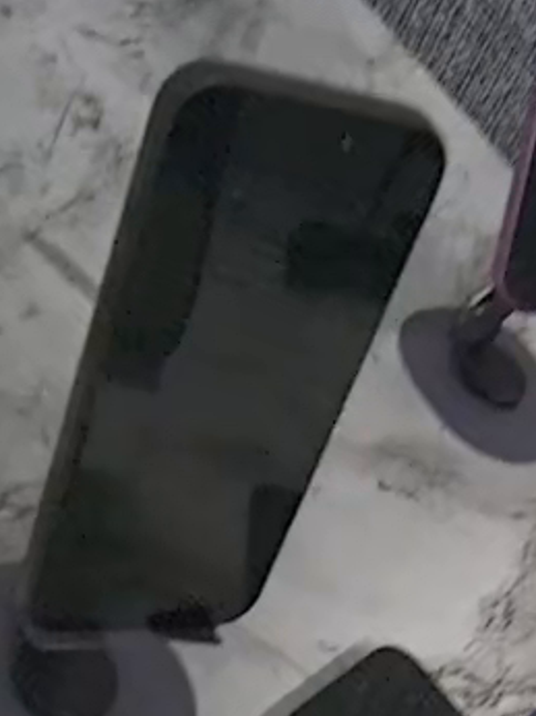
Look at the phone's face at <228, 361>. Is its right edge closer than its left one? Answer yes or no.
No

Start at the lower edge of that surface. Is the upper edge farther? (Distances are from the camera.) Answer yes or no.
No

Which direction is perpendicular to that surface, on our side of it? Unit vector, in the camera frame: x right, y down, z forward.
[0.39, 0.60, -0.70]

